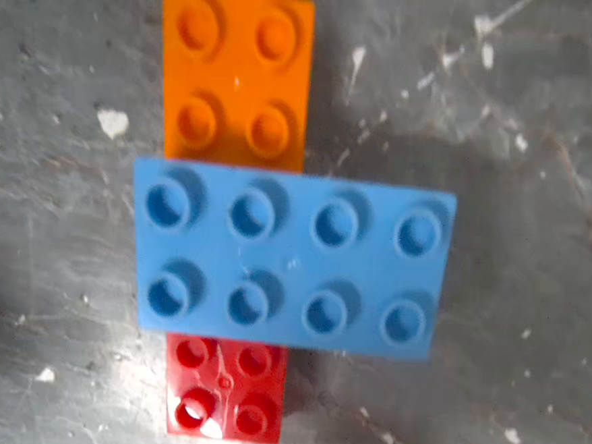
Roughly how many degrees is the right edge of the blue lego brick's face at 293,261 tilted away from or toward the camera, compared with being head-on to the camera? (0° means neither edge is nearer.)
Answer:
4° toward the camera
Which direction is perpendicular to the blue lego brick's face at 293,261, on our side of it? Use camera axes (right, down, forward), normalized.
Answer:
[-0.07, -0.01, -1.00]
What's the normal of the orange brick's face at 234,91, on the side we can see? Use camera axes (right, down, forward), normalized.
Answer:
[-0.04, -0.07, -1.00]
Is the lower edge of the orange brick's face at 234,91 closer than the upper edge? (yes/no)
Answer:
yes
